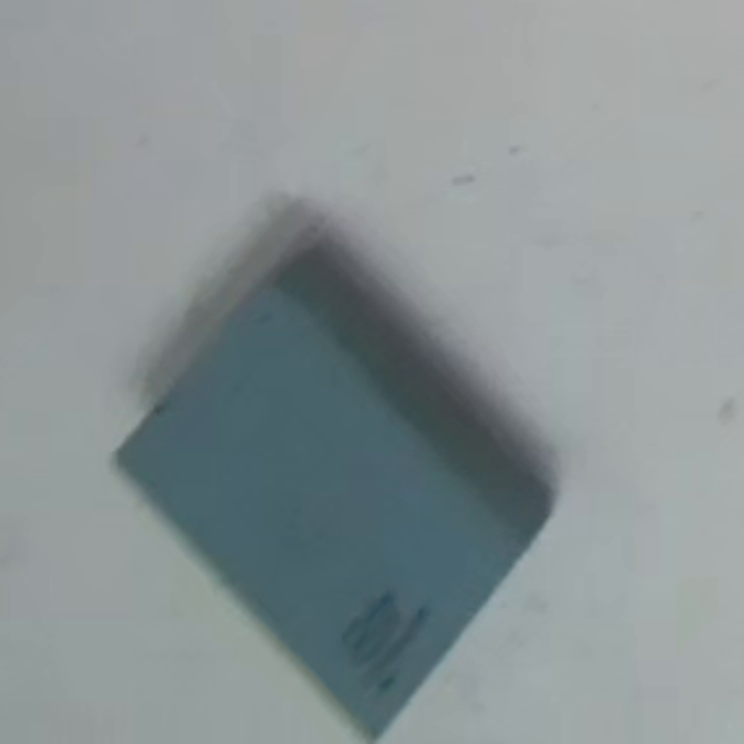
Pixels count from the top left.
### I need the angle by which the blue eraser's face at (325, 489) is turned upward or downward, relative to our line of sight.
down by 18 degrees

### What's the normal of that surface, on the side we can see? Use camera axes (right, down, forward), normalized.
(-0.35, 0.25, -0.90)

